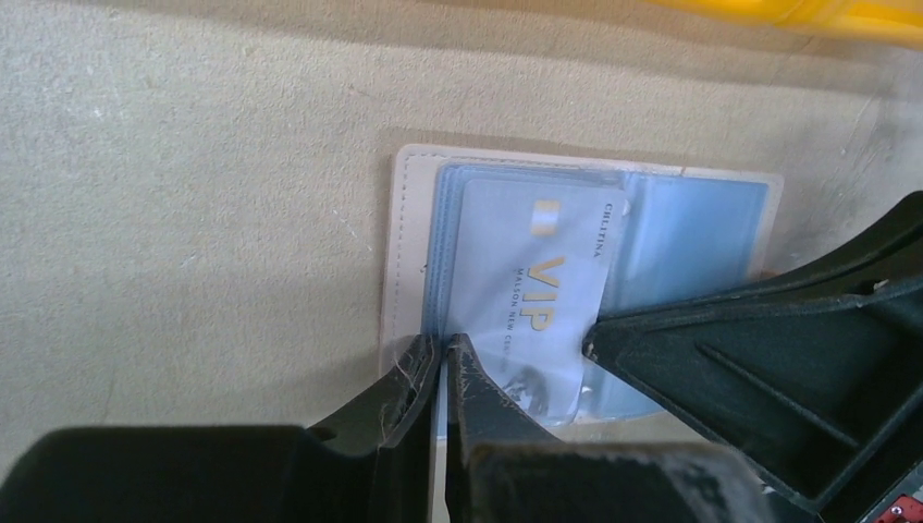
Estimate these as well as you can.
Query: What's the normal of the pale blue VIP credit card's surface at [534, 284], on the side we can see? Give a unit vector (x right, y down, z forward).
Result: (0.30, 0.20, -0.93)
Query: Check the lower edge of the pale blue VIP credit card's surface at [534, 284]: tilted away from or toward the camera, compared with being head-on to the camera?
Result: away from the camera
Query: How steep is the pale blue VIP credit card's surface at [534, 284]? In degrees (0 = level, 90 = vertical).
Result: 4 deg
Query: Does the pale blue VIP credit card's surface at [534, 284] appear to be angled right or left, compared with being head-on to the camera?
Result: right
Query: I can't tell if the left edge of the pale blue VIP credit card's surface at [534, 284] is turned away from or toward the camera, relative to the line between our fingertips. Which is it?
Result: toward the camera
